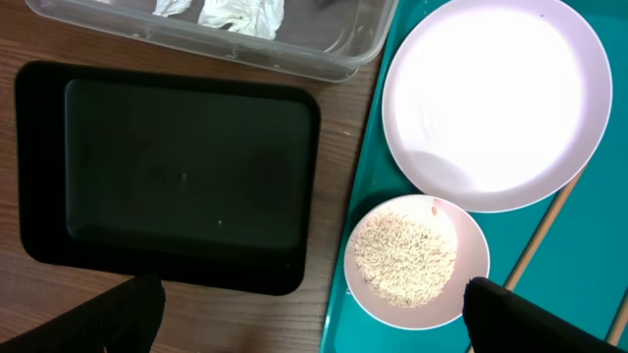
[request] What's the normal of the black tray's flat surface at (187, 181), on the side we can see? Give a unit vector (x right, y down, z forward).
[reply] [-0.07, 0.15, -0.99]
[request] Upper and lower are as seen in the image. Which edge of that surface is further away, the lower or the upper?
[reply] Lower.
